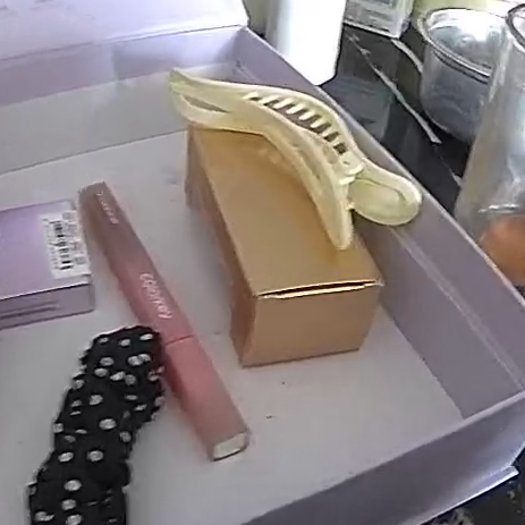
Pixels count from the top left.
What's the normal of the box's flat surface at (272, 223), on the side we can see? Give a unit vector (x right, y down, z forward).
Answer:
x=0.08, y=-0.72, z=-0.69
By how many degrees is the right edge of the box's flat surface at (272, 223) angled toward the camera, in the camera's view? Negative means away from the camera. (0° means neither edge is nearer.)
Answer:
-8
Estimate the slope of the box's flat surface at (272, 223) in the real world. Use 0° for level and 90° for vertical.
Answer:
2 degrees
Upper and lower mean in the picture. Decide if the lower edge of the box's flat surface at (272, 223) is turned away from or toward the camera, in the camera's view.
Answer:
Toward
